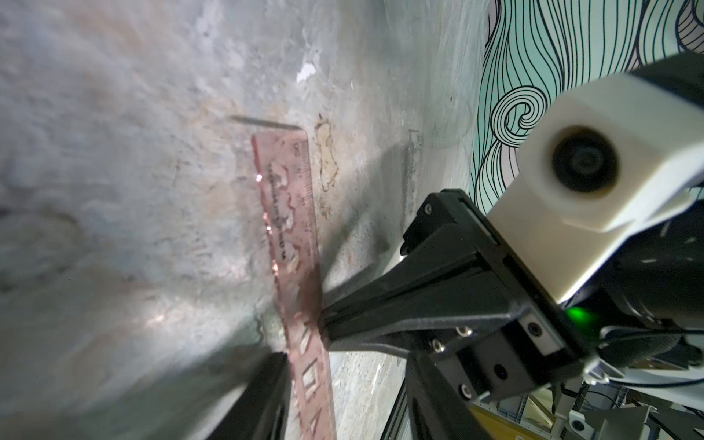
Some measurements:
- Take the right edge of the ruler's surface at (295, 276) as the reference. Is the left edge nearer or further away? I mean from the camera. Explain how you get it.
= Normal (right, down, forward): (0.86, 0.14, -0.50)
Result: Nearer.
